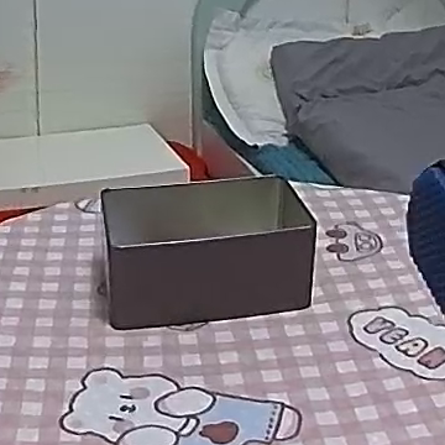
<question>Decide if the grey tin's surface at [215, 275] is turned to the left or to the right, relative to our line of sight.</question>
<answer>Right.</answer>
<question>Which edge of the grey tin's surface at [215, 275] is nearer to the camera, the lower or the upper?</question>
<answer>Upper.</answer>
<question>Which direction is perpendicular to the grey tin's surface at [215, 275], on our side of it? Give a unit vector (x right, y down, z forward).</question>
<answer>x=0.22, y=0.43, z=-0.87</answer>
